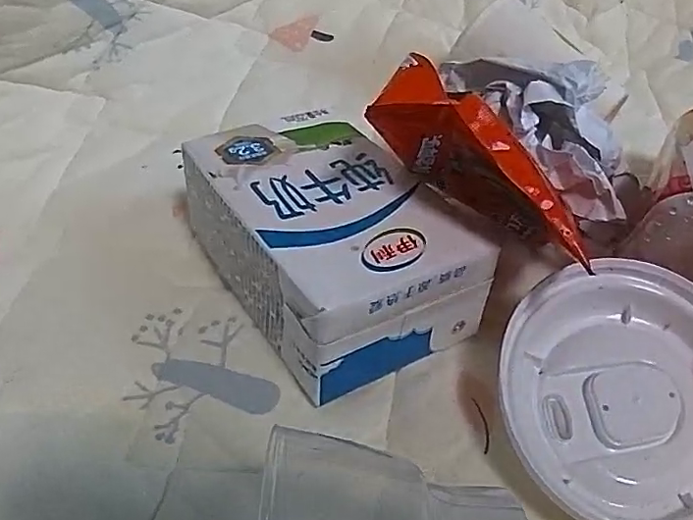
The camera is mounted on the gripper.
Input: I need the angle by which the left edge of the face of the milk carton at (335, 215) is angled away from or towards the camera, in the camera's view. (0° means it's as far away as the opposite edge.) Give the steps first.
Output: Normal (right, down, forward): (0.04, -0.76, -0.65)
Result: Towards by 3°
